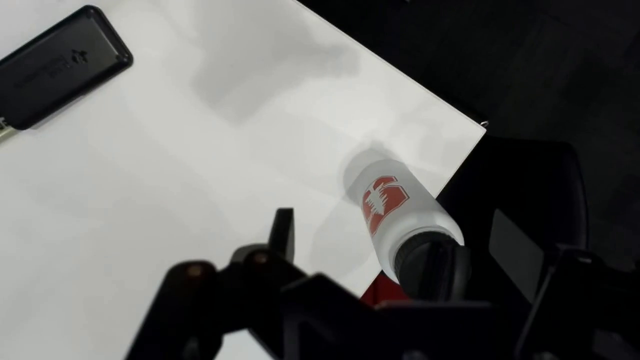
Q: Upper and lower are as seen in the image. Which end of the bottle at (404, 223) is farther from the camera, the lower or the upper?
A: Upper.
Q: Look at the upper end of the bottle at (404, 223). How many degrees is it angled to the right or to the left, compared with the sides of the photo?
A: Left by 30°.
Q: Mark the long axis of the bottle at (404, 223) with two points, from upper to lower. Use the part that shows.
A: (363, 151) and (449, 303)
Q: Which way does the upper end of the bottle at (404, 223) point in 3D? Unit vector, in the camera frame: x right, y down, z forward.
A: x=-0.08, y=-0.39, z=0.92
